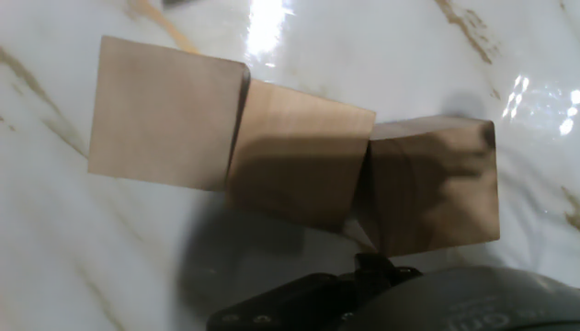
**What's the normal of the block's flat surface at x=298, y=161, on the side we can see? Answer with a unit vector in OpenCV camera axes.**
(0.08, 0.17, -0.98)

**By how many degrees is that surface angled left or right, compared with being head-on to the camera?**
Right by 6°

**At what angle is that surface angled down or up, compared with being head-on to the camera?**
Down by 9°

